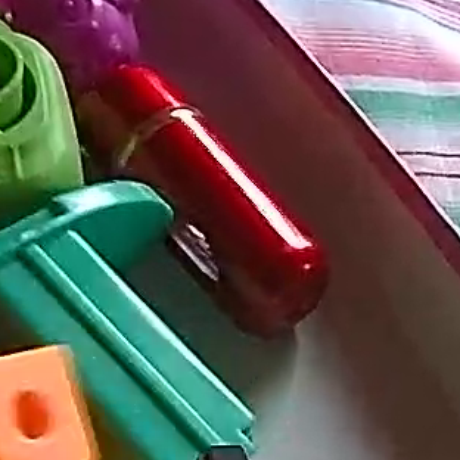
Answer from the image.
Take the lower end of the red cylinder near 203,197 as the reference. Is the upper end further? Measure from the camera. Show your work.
Ends: upper 103,76; lower 300,320
Axis, lower to upper (right, down, forward): (-0.58, -0.72, 0.37)
Result: yes
